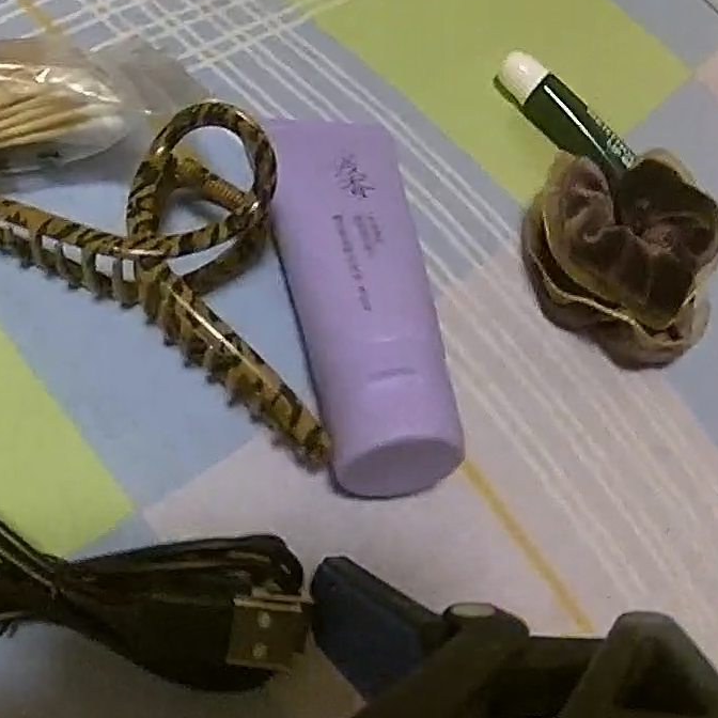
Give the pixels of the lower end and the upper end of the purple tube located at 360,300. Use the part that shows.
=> 398,495 and 309,108
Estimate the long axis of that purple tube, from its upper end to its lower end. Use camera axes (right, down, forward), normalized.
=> x=0.17, y=0.85, z=-0.49
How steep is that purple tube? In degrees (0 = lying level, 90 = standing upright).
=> 7°
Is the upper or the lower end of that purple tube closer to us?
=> the lower end
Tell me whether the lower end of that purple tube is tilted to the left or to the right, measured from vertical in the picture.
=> to the right
